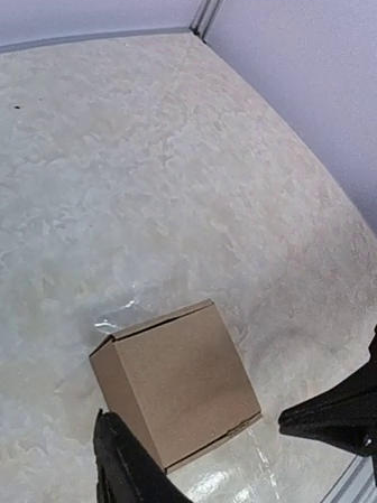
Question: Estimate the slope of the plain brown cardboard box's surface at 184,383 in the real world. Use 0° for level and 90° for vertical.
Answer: 1 deg.

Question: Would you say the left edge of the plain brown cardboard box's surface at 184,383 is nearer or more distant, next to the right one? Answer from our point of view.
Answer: Nearer.

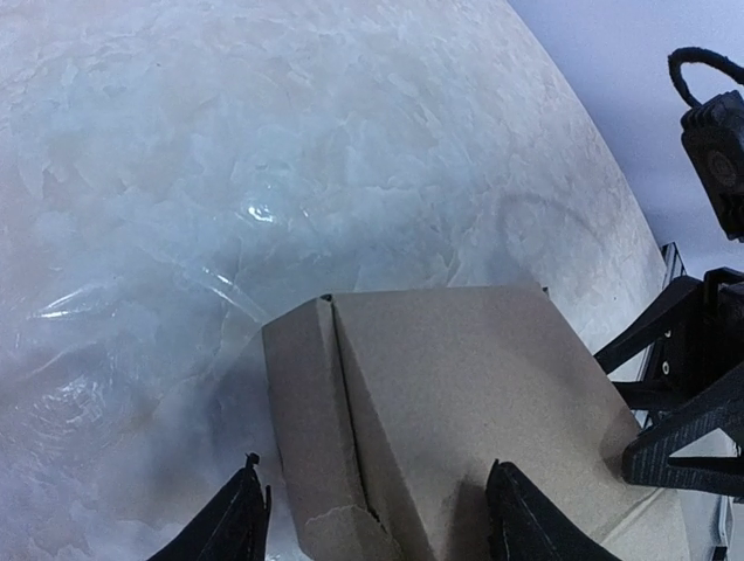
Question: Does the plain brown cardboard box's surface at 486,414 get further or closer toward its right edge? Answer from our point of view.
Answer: Further.

